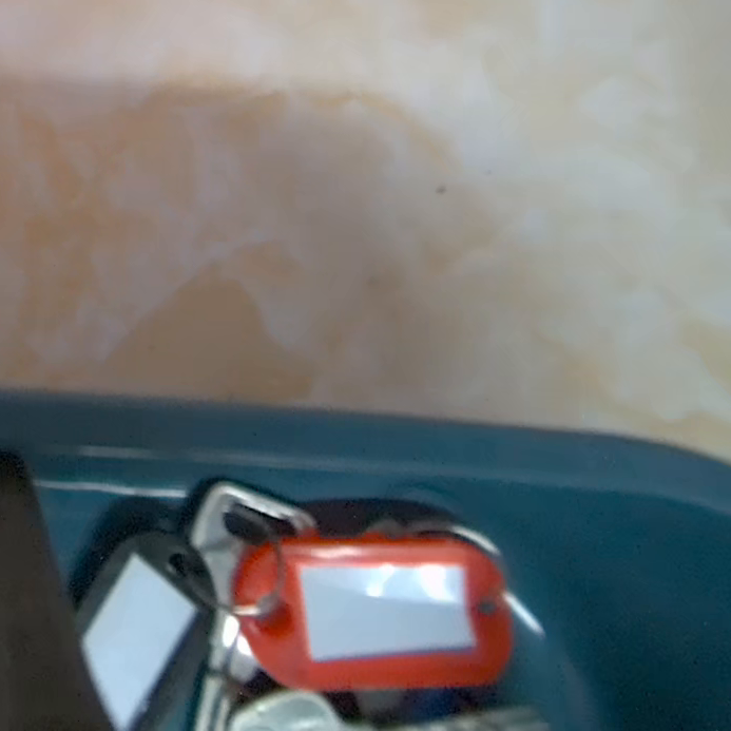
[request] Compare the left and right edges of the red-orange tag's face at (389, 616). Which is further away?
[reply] the right edge
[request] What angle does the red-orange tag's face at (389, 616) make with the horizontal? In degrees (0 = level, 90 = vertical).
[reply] 1°
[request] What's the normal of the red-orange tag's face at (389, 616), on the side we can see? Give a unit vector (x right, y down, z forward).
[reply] [0.47, 0.01, -0.88]
